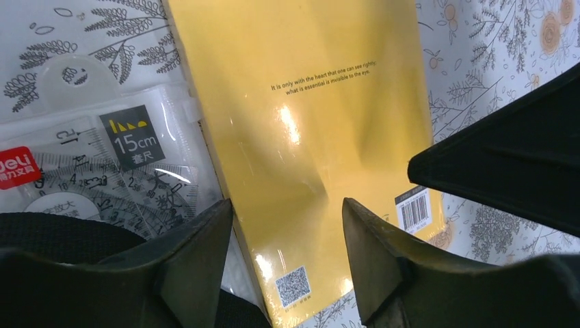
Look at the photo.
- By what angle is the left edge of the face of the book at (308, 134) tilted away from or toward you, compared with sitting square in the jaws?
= 27 degrees toward.
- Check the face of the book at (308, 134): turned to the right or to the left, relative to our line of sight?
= Right.
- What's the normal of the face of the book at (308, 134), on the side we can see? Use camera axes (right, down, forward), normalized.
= [0.45, 0.10, -0.89]
